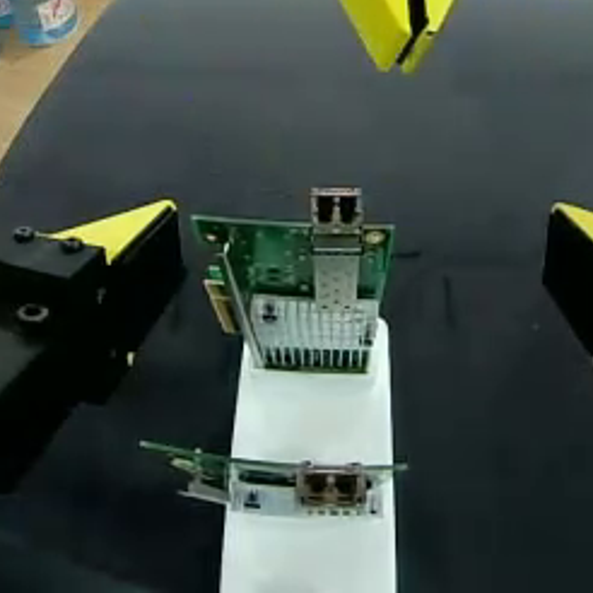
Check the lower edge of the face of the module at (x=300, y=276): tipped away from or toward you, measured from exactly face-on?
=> Away from me.
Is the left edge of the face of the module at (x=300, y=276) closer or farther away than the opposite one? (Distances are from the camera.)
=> Farther away.
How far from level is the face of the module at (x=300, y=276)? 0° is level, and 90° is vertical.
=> 84 degrees.
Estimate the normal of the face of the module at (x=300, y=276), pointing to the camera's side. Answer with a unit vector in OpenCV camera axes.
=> [-0.12, 0.84, -0.53]
